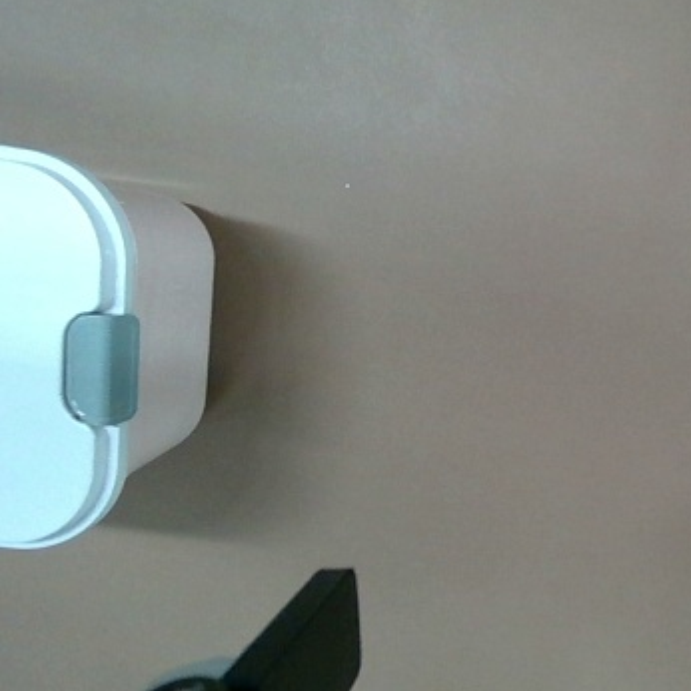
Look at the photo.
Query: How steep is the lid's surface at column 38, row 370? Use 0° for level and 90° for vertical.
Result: 3°
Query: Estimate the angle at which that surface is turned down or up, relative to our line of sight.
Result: 12° down
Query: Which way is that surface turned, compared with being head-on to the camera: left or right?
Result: left
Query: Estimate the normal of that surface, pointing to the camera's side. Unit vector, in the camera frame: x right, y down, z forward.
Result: [-0.32, 0.15, -0.94]
